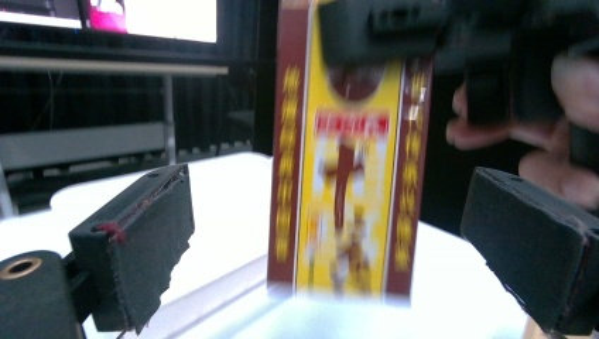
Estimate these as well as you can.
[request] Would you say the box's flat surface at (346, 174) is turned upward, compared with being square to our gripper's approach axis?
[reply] Yes
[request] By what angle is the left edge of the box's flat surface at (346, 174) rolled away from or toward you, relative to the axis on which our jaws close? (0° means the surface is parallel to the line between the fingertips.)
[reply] 7° away from me
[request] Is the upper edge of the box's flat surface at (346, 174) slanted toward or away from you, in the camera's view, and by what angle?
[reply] 8° toward me
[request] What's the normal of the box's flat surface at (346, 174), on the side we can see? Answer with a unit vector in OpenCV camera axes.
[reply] [-0.12, 0.12, -0.98]
